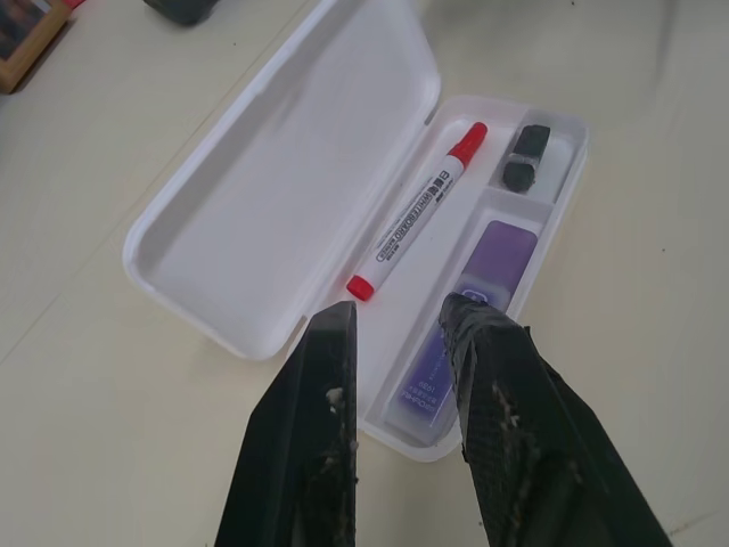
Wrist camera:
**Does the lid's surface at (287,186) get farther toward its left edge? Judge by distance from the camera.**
No.

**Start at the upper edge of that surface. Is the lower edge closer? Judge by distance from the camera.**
No.

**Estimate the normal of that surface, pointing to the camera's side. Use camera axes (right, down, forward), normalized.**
[0.71, 0.28, -0.65]

